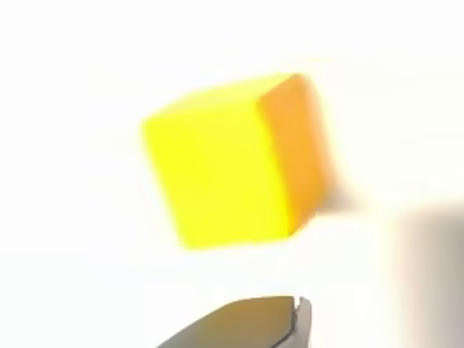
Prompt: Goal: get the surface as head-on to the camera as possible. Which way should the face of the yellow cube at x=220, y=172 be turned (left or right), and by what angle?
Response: turn it right by 24°

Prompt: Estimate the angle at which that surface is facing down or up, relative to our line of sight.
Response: down by 20°

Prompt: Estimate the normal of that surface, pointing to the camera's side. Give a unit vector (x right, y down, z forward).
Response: x=-0.37, y=0.31, z=-0.87

